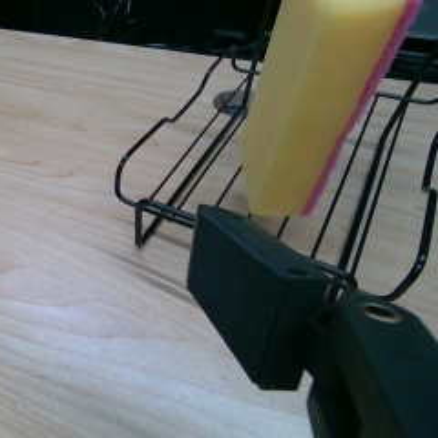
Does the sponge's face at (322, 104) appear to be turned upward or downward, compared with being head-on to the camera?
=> down
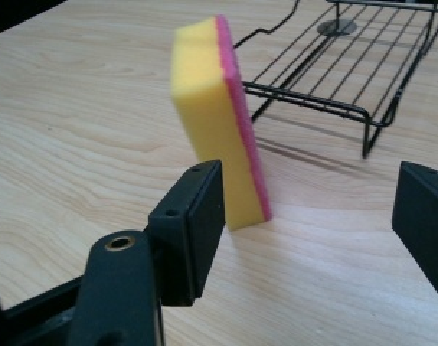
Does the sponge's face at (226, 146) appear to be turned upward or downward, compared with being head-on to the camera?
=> down
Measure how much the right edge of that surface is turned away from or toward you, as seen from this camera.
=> away by 6 degrees
